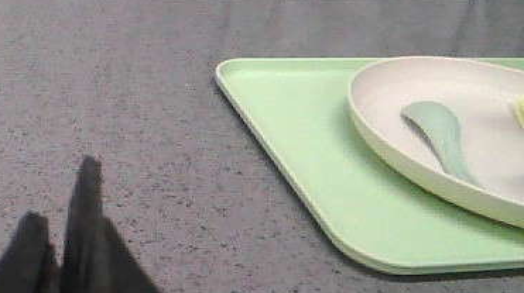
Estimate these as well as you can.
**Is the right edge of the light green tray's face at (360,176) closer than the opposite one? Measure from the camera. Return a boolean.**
false

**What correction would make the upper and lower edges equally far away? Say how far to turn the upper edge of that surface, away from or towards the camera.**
turn it 59 degrees towards the camera

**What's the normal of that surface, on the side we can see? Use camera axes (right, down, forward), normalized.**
(0.20, -0.85, -0.50)

